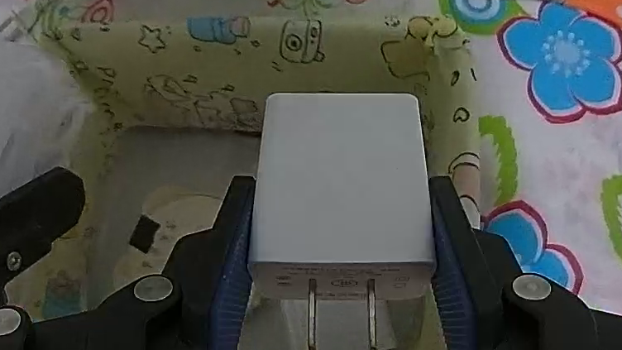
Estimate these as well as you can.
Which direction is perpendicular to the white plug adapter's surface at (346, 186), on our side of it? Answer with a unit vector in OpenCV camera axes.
x=-0.04, y=-0.48, z=-0.87

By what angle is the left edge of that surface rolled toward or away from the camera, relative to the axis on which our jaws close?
0 deg

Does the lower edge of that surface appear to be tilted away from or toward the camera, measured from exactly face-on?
Toward

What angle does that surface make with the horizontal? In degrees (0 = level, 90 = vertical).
11 deg

